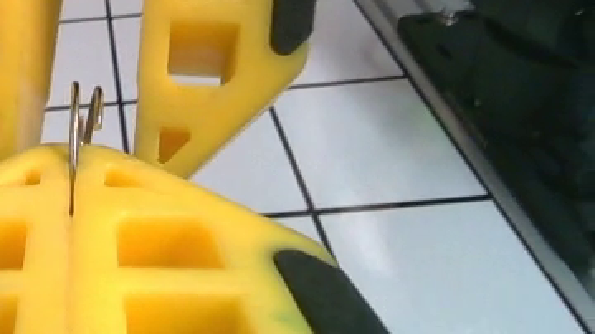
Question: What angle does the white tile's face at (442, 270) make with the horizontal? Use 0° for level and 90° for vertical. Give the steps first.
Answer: Normal (right, down, forward): (0.11, -0.66, -0.74)
Up: (0.11, -0.66, -0.74)
Result: 0°

